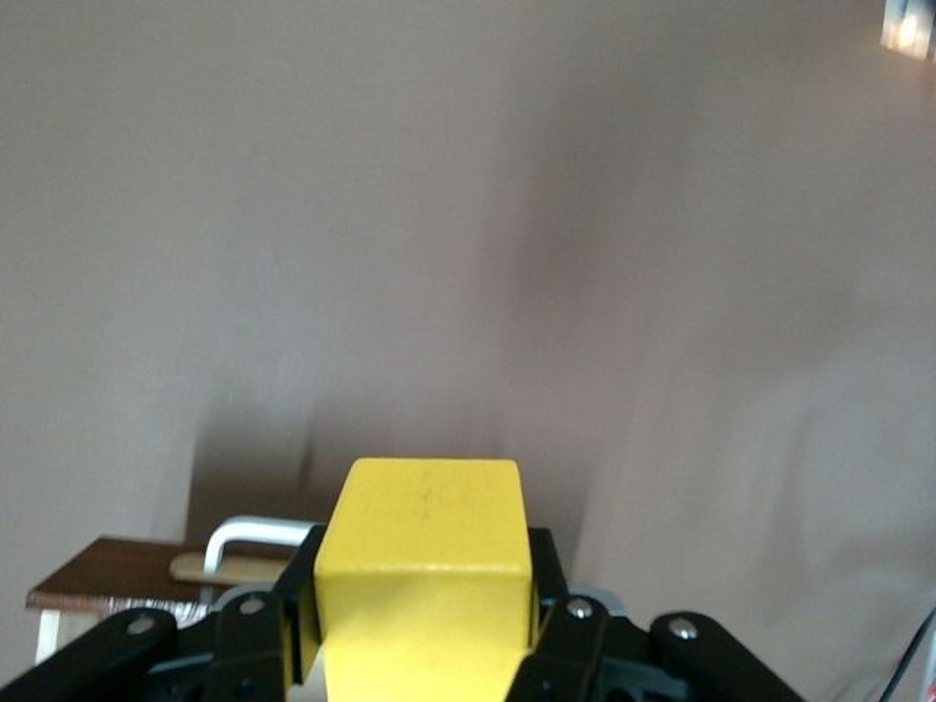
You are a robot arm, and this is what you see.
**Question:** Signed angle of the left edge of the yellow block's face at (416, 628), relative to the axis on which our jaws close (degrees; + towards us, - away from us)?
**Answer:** -1

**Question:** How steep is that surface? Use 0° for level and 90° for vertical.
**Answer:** 14°

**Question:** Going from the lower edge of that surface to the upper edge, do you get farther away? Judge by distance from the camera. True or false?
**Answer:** False

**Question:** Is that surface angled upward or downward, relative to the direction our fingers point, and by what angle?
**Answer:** Downward by 12°

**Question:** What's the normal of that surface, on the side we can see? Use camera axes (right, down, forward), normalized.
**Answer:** [-0.02, 0.32, -0.95]

